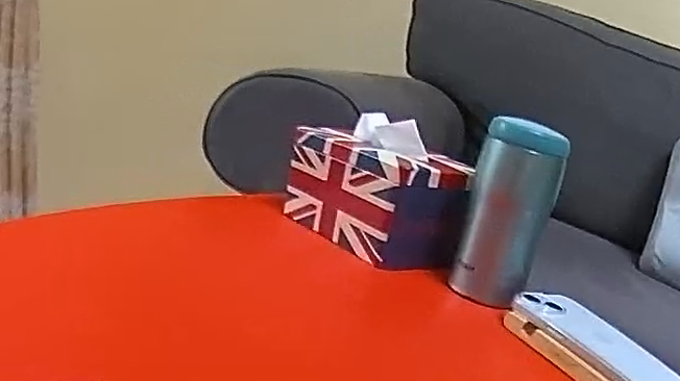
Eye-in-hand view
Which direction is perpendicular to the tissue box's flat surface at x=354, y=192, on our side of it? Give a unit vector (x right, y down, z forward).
[-0.81, 0.00, -0.59]
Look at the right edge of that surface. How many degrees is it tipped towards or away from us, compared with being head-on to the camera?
Towards us by 53 deg.
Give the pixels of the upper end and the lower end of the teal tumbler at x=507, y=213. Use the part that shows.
x=531, y=122 and x=482, y=305
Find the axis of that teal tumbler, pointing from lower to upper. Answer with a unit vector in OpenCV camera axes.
[0.14, -0.97, -0.20]
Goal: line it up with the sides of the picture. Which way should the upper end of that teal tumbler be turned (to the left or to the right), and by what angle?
Turn it to the left by 15 deg.
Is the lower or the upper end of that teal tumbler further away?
The lower end.
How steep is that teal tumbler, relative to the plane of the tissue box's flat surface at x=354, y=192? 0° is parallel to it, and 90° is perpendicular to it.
0 deg.
